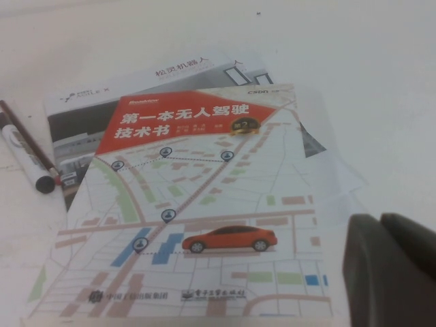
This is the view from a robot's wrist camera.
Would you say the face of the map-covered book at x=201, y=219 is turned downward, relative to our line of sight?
no

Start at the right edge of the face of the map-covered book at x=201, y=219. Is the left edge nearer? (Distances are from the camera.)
no

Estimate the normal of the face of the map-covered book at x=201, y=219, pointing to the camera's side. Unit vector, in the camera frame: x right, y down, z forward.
[-0.11, -0.77, -0.63]

